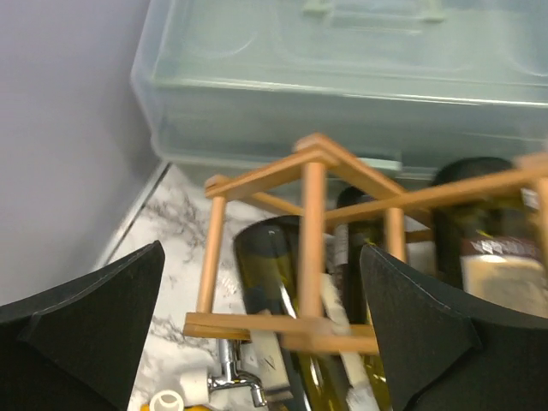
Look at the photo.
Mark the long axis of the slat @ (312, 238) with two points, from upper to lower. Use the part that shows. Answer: (314, 162) and (310, 316)
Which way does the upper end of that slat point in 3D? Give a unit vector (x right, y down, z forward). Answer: [0.06, -0.96, 0.28]
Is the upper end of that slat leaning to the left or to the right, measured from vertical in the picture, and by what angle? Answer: 2 degrees right.
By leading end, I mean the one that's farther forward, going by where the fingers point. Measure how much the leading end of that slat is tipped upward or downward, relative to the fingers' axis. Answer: 25 degrees up.
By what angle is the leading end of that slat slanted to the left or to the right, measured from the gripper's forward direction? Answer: 4 degrees right.
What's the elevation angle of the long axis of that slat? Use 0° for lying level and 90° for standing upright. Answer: 3 degrees.
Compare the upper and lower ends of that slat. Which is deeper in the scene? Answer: Upper.
